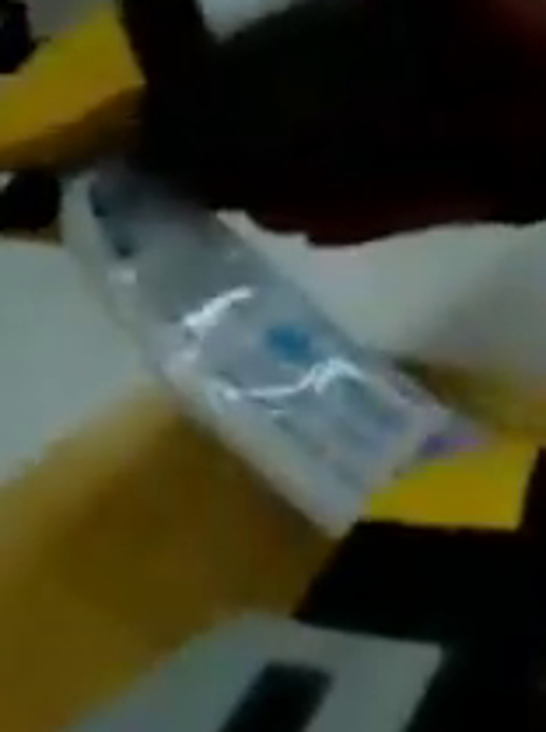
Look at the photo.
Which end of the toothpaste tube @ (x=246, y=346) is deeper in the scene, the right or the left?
The left end.
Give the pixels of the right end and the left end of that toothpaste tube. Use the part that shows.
(x=428, y=499) and (x=84, y=174)
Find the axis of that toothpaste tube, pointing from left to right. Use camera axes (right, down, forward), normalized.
x=0.73, y=0.66, z=-0.21
